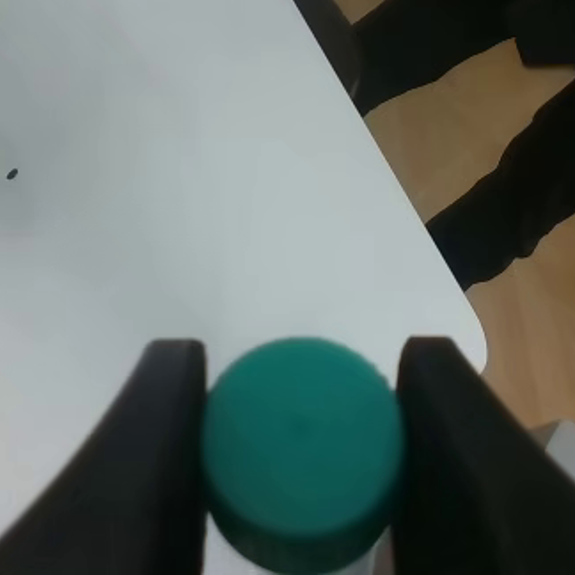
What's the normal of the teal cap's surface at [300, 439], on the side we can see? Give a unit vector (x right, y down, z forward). [0.03, -0.58, -0.82]
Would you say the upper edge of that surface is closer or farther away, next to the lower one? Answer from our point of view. Farther away.
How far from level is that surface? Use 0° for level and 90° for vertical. 47 deg.
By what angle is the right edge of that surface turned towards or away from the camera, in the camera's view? 2 deg away.
